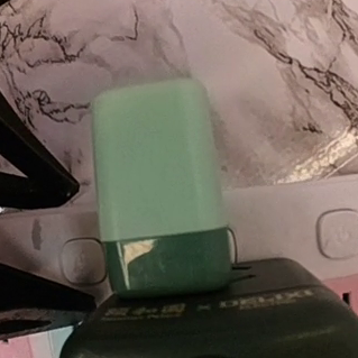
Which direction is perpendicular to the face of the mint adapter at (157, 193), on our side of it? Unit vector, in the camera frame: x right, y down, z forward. [-0.09, -0.07, -0.99]
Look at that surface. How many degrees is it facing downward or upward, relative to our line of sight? 2° up
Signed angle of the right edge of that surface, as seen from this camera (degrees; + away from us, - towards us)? -8
